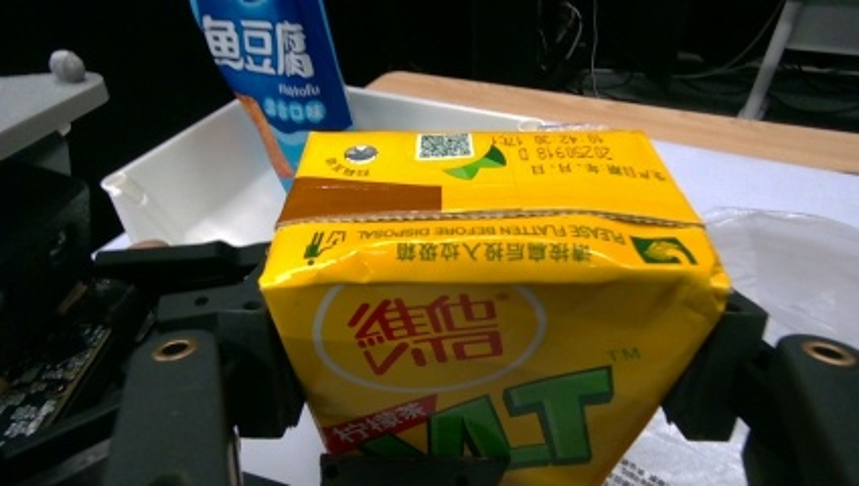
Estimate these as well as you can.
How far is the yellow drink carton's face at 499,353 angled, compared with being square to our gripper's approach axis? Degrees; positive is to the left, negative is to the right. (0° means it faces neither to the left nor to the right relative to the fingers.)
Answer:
3
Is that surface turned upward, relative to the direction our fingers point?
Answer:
No
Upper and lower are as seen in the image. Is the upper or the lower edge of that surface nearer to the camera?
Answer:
The upper edge
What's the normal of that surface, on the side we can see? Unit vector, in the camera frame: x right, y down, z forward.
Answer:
(-0.04, 0.59, -0.81)
